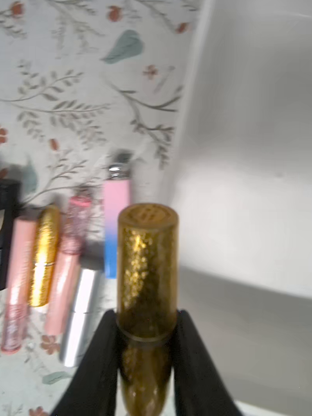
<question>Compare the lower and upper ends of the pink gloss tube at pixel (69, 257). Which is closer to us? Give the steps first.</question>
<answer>Ends: upper (82, 189); lower (54, 335)
Axis, lower to upper (right, down, forward): [0.21, -0.97, -0.14]
Result: Upper</answer>
